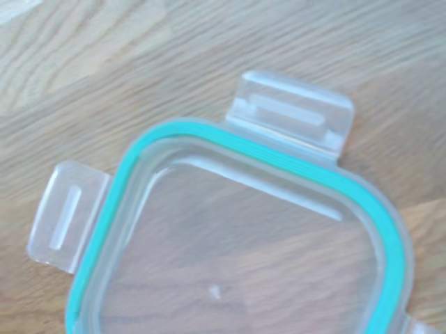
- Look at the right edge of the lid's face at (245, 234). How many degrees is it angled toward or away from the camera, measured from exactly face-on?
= 17 degrees toward
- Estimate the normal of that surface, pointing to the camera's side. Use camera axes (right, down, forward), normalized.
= x=-0.35, y=-0.10, z=-0.93
